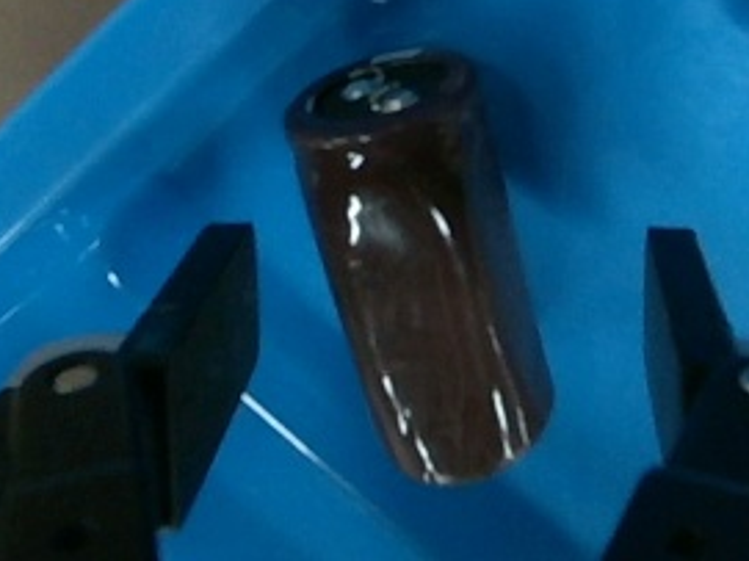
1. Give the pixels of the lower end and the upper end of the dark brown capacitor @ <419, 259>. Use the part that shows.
<481, 478> and <363, 61>
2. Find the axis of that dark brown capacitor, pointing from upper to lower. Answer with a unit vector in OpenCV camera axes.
[0.27, 0.83, 0.49]
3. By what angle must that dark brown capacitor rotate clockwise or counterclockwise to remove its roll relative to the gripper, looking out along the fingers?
turn it CW by 12°
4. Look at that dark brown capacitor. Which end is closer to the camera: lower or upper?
upper
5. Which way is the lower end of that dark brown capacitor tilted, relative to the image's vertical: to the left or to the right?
right
